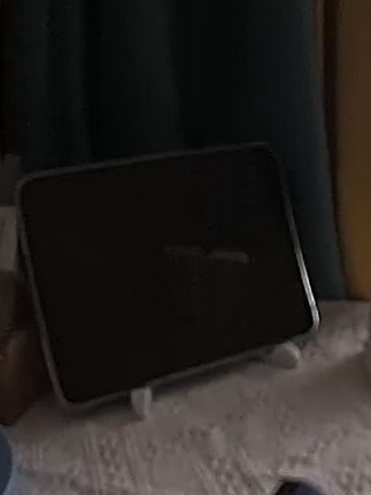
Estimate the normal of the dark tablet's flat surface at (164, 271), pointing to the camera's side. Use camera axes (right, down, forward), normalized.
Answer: [0.35, -0.18, -0.92]
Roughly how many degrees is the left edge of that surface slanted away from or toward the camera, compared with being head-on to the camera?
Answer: Toward the camera by 19°.
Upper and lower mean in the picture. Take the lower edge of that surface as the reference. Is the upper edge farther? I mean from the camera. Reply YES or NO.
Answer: YES
